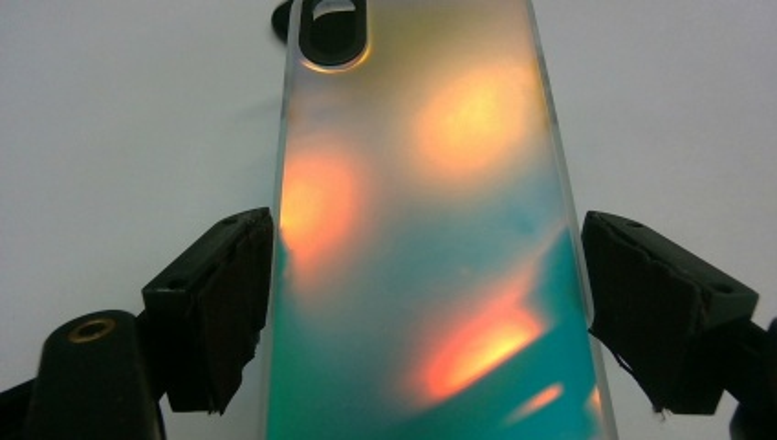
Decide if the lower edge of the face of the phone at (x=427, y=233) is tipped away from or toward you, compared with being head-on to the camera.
toward
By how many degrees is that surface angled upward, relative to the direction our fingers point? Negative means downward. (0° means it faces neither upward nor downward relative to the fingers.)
37
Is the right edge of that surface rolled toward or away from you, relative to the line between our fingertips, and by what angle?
away by 1 degree
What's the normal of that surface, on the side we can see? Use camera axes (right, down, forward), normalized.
(0.02, -0.34, -0.94)
